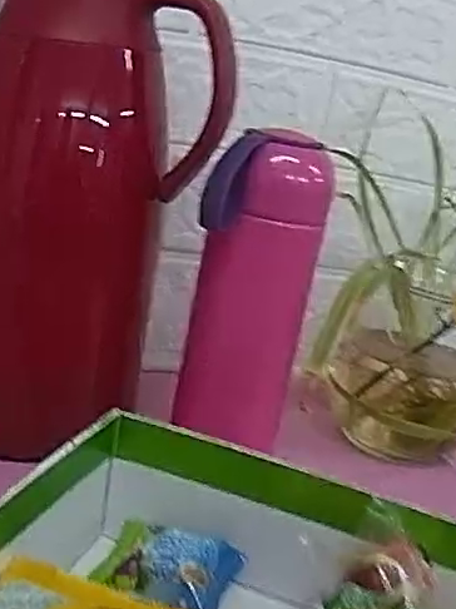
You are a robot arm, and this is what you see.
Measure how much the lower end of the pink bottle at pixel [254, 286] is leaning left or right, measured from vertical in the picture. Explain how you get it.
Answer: Ends: lower [221, 443]; upper [288, 130]
Result: left by 12°
